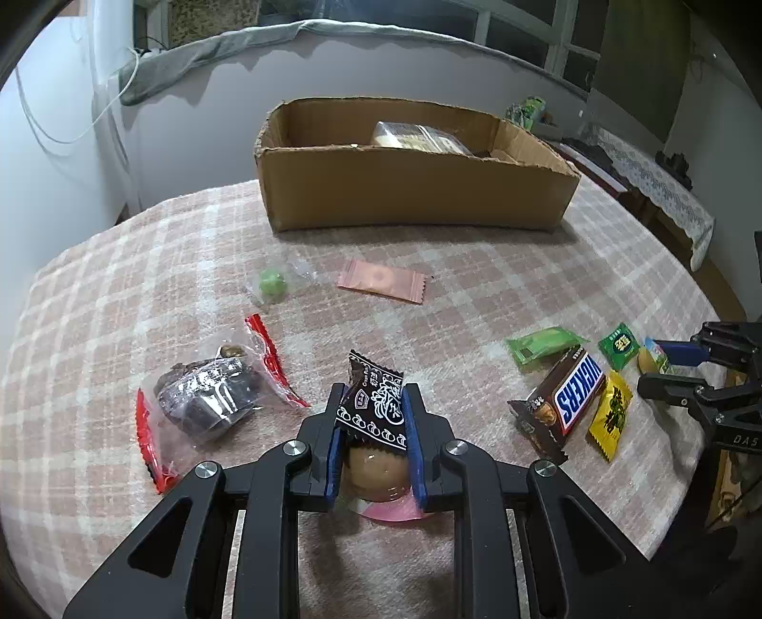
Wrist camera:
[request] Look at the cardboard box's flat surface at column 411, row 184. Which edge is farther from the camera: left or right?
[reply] The right edge
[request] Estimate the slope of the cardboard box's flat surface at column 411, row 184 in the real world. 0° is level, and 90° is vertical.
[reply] 85 degrees
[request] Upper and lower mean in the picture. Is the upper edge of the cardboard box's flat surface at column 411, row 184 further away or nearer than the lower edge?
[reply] Nearer
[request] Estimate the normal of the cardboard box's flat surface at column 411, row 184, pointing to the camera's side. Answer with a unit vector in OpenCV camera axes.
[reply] x=0.15, y=0.83, z=-0.53
